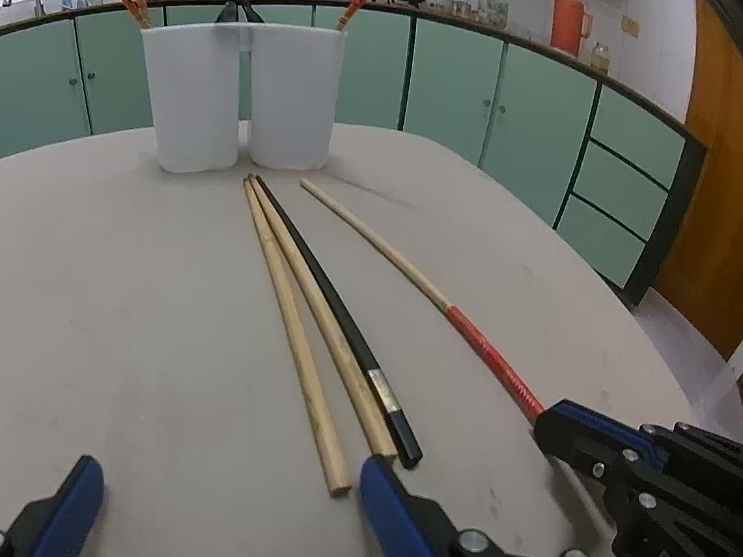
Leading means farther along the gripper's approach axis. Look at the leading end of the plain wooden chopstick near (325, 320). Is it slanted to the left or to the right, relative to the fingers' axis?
To the left.
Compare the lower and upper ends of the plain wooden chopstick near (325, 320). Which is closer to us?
The lower end.
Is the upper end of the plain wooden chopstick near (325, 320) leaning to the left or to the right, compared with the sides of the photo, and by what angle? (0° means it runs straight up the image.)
To the left by 26 degrees.
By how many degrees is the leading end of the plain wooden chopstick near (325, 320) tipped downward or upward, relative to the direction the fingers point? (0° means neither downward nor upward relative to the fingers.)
Upward by 32 degrees.
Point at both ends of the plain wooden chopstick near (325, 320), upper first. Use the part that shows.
(253, 183) and (387, 460)
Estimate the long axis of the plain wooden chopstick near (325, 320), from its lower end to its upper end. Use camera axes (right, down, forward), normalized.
x=-0.41, y=-0.59, z=0.70
